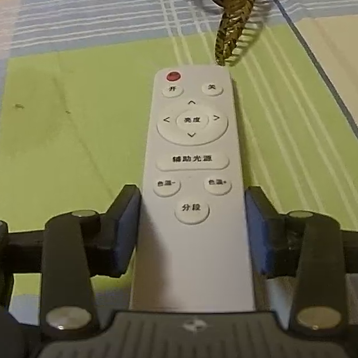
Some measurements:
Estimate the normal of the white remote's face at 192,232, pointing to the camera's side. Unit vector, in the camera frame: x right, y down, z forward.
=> [-0.05, -0.64, -0.77]
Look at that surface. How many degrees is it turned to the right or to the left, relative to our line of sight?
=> To the left by 2°.
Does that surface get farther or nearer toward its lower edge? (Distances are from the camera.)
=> Nearer.
